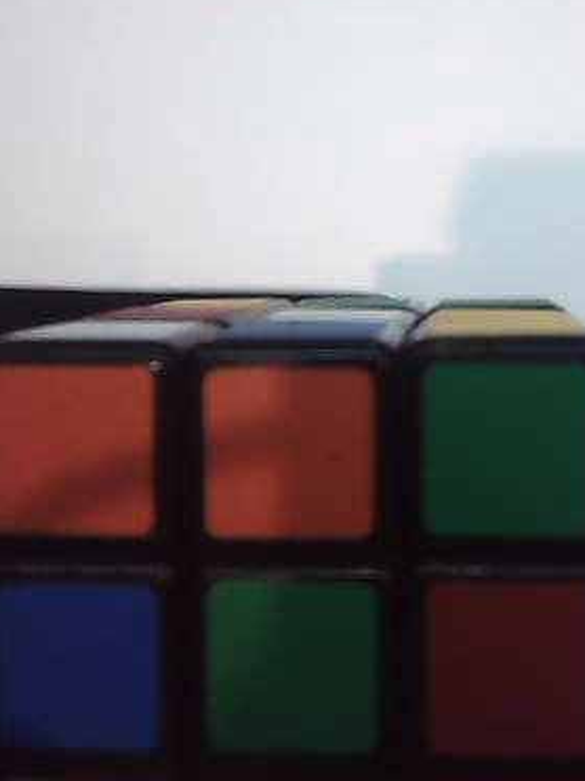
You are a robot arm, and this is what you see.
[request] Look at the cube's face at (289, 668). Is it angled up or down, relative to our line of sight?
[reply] down
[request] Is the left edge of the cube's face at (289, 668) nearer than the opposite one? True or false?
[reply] false
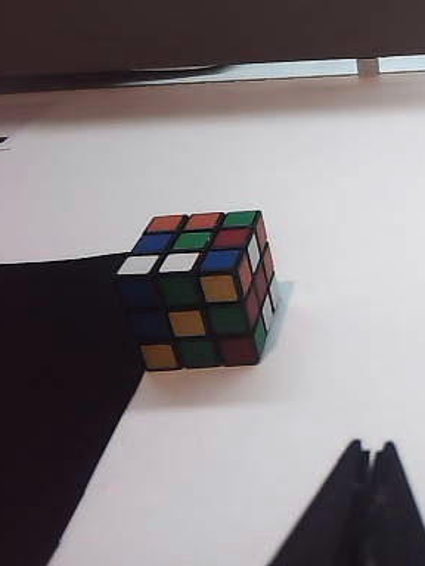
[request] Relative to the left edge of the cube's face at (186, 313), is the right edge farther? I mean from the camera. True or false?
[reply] false
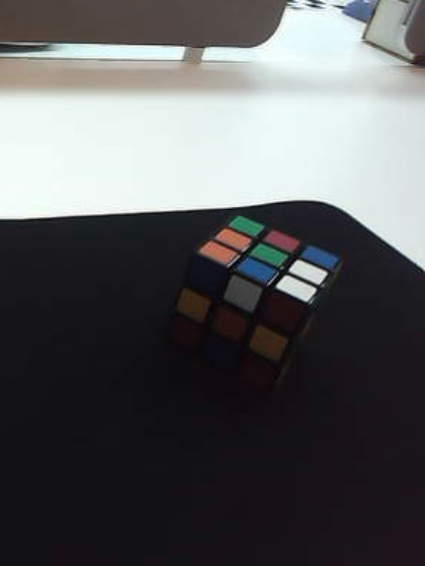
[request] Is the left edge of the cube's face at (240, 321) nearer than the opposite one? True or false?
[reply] false
